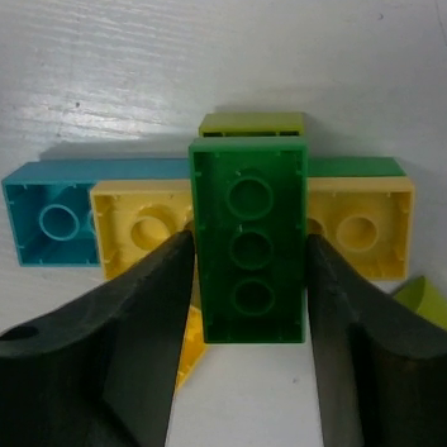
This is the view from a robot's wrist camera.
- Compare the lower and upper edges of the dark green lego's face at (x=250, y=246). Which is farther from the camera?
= the lower edge
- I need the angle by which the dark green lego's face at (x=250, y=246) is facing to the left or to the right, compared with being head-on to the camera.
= 3° to the left
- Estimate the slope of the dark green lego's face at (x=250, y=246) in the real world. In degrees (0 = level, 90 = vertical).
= 2°
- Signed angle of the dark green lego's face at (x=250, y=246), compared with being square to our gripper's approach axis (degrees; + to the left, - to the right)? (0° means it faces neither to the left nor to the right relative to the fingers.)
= 1
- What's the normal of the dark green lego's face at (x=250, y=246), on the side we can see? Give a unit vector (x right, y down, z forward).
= x=-0.10, y=0.39, z=-0.91
